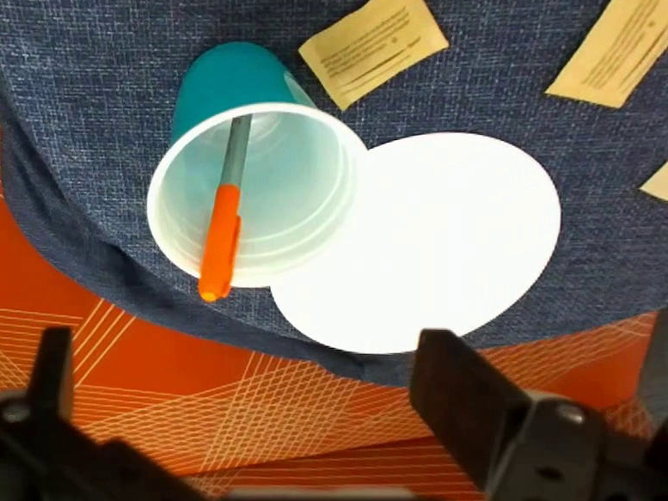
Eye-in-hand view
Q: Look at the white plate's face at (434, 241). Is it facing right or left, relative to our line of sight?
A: right
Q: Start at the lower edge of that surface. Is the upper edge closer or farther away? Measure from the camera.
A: closer
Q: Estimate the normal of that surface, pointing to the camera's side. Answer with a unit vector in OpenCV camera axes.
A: [0.22, 0.60, -0.77]
